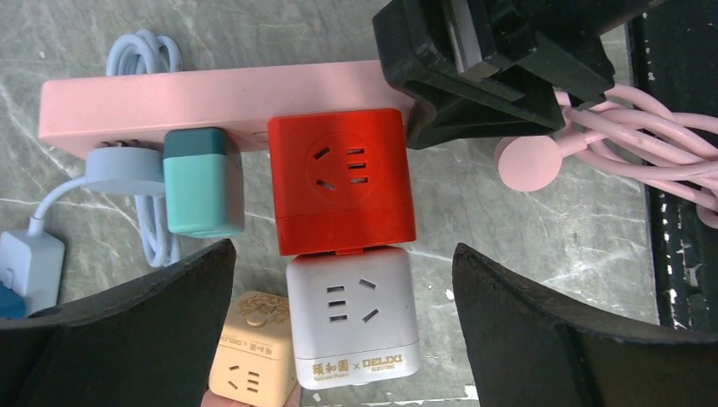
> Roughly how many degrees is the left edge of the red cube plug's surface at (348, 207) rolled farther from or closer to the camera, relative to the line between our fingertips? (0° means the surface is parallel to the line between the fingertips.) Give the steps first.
Normal (right, down, forward): [0.09, -0.13, -0.99]
Line between the fingertips: [1.00, 0.01, 0.00]
Result: Closer by 5°
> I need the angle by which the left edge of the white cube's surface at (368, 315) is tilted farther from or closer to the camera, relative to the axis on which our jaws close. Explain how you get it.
Normal (right, down, forward): [0.08, -0.07, -0.99]
Line between the fingertips: [1.00, 0.01, 0.00]
Result: Closer by 5°
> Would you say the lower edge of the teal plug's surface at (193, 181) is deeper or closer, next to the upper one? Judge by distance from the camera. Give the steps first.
Normal (right, down, forward): [0.10, -0.11, -0.99]
Result: Closer
